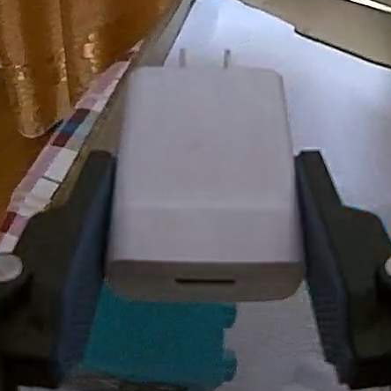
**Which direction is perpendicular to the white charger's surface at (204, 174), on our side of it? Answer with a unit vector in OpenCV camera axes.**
(-0.01, -0.47, -0.88)

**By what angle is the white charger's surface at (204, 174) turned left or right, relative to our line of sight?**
right by 1 degree

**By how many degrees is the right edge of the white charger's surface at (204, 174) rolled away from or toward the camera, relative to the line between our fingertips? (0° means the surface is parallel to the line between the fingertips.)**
toward by 1 degree

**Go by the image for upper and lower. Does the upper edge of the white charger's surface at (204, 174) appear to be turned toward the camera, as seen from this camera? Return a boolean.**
false

